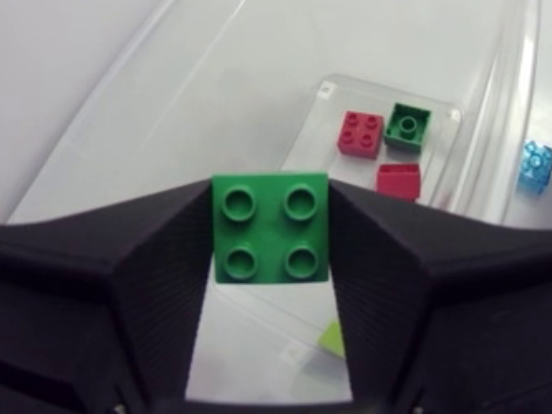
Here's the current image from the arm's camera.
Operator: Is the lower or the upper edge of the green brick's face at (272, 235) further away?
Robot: Lower
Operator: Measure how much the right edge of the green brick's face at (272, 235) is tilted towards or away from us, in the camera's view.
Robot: Towards by 1 degree
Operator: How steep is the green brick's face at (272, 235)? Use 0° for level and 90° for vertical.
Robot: 27 degrees
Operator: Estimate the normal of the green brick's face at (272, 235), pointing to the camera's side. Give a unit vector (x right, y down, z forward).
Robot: (-0.01, 0.09, -1.00)
